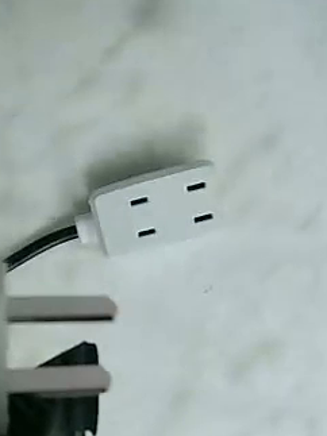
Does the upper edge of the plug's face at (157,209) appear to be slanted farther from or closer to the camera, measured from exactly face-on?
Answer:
Closer to the camera.
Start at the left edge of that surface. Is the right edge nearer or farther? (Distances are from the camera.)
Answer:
Farther.
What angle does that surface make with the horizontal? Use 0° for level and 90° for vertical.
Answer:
12 degrees.
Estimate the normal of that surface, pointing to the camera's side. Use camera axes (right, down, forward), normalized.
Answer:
x=0.19, y=0.27, z=-0.94
